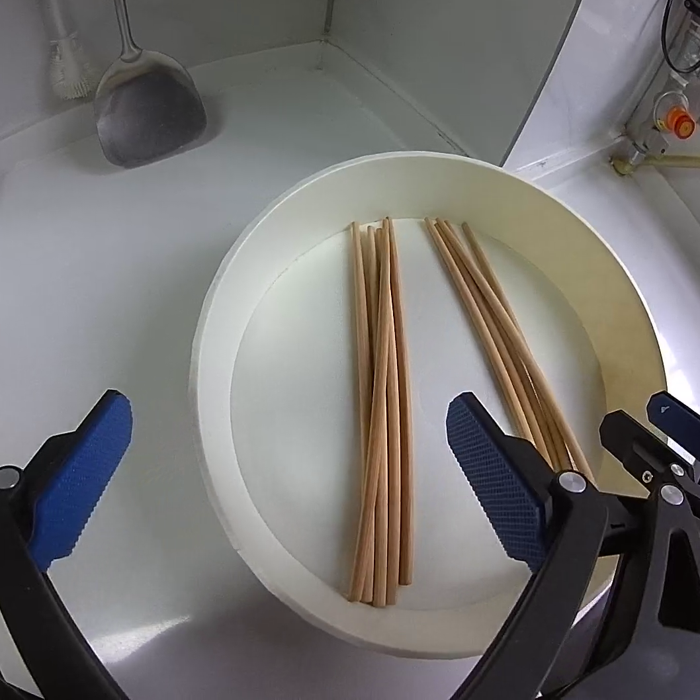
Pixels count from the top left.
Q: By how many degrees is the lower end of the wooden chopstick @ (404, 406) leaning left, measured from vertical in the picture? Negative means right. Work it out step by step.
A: Ends: lower (404, 585); upper (389, 225)
Result: -2
